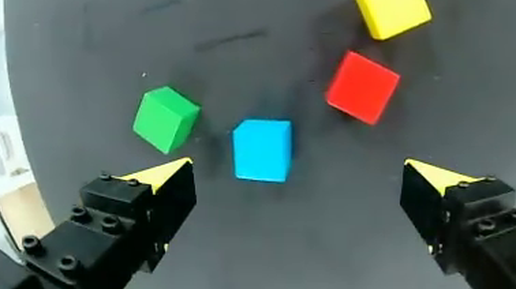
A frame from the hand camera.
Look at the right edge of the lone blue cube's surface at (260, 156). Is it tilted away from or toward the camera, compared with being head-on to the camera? Toward
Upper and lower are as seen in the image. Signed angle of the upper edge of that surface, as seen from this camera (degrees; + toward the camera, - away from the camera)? 18
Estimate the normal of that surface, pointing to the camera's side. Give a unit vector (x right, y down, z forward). [-0.23, 0.26, -0.94]
